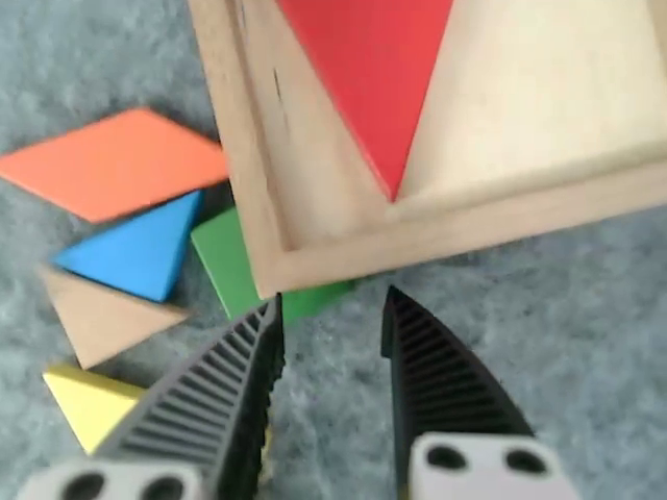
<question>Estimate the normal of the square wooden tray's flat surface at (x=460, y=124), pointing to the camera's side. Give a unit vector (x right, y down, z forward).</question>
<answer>x=-0.05, y=0.04, z=-1.00</answer>
